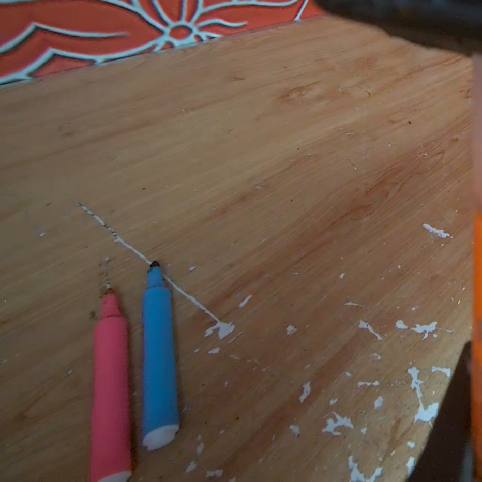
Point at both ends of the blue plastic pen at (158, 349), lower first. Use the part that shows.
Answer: (161, 447) and (154, 261)
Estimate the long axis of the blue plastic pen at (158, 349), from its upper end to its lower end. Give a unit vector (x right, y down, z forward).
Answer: [0.17, 0.76, -0.63]
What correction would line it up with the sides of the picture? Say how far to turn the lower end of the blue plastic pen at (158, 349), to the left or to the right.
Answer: Turn it left by 2°
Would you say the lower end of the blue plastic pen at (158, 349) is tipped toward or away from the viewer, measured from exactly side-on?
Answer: Toward
